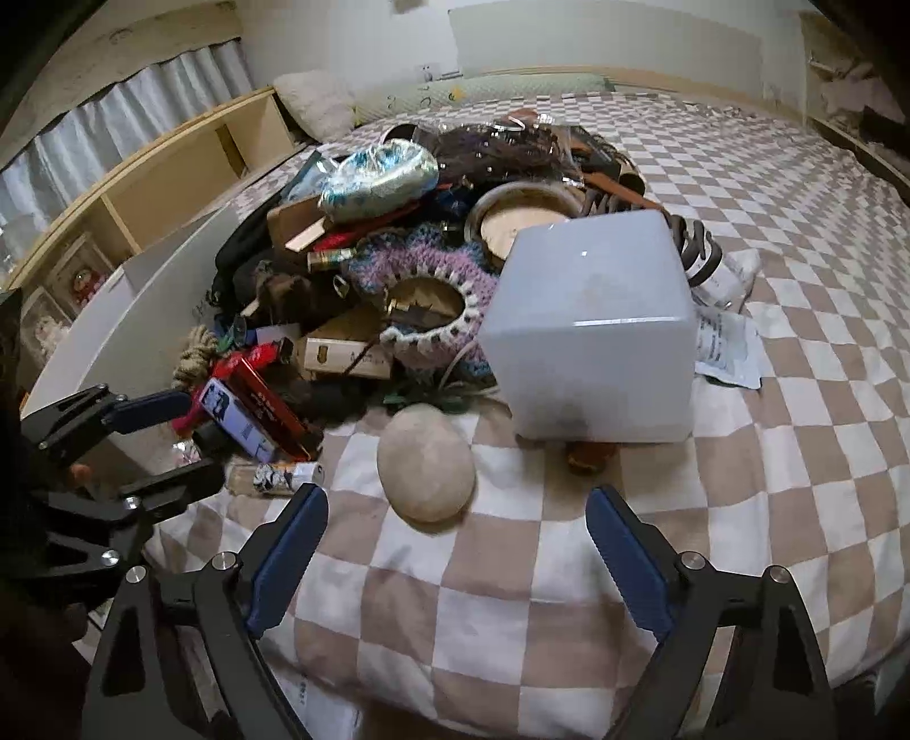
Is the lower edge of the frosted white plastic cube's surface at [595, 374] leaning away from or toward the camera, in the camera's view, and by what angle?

Away by 44 degrees.

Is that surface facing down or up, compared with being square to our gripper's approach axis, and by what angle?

Down by 36 degrees.

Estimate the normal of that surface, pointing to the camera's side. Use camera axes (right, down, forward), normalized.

x=-0.33, y=0.69, z=-0.64

